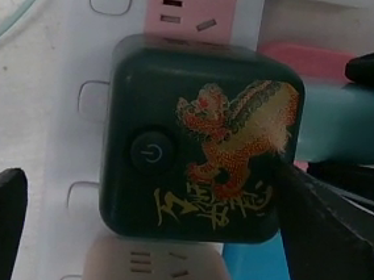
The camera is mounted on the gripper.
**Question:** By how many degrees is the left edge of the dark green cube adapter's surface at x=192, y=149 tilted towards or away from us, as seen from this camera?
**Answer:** towards by 7°

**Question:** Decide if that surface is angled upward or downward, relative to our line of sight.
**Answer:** down

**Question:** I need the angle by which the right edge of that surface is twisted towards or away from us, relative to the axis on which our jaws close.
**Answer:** away by 4°

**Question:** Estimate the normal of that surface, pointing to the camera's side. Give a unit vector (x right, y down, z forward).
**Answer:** (0.10, 0.26, -0.96)

